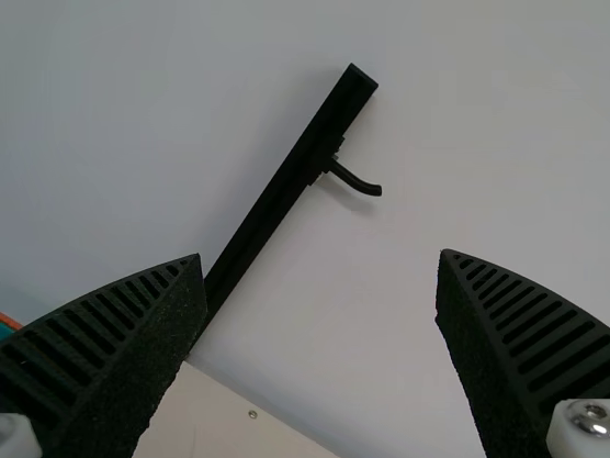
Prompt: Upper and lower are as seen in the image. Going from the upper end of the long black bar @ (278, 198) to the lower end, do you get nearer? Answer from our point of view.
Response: No.

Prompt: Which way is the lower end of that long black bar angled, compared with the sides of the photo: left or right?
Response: Left.

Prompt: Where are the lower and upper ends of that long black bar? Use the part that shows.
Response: (191, 321) and (367, 76)

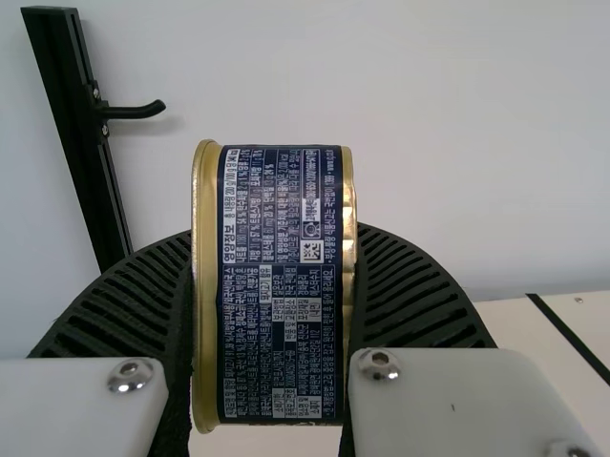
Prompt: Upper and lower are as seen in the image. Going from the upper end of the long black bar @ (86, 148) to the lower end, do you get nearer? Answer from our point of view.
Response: No.

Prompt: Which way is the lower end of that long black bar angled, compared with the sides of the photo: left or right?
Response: Right.

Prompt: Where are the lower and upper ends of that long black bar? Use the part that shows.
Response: (117, 267) and (49, 6)

